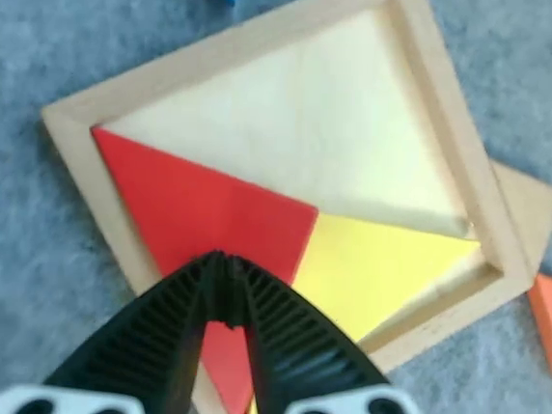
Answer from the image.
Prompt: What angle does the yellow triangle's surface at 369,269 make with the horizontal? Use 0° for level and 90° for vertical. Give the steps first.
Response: Normal (right, down, forward): (0.28, 0.13, -0.95)
Up: (0.26, 0.10, -0.96)
Result: 2°.

